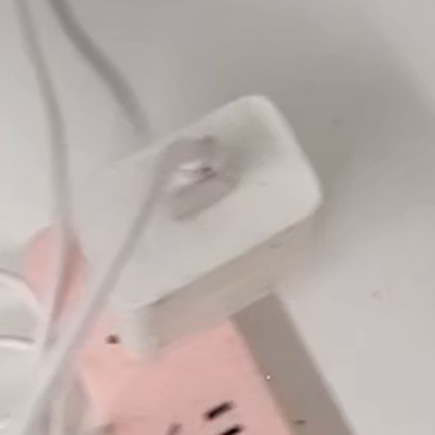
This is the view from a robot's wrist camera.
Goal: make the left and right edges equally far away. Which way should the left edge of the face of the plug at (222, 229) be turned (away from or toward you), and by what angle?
Turn it 2 degrees away from me.
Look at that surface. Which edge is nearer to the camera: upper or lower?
Lower.
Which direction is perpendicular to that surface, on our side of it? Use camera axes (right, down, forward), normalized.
[0.03, -0.32, -0.95]
